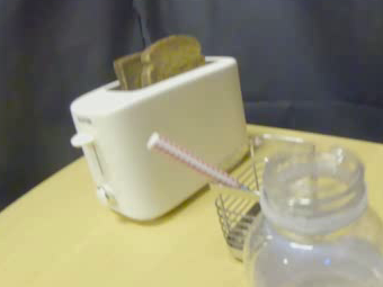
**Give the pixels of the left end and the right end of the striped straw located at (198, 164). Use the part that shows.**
(149, 137) and (247, 191)

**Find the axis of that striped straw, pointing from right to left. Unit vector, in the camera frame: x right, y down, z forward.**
(-0.82, -0.54, -0.17)

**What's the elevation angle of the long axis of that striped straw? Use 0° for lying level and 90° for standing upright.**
52 deg.

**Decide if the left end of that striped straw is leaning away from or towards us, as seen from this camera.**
Towards us.

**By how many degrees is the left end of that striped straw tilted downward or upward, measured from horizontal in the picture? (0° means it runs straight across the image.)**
Upward by 29 deg.

